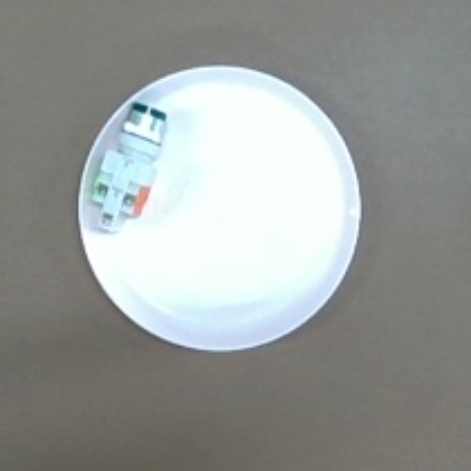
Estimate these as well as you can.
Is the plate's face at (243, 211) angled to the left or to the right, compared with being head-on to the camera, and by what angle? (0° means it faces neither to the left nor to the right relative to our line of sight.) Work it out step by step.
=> Normal (right, down, forward): x=-0.04, y=0.03, z=-1.00
Result: Left by 2 degrees.
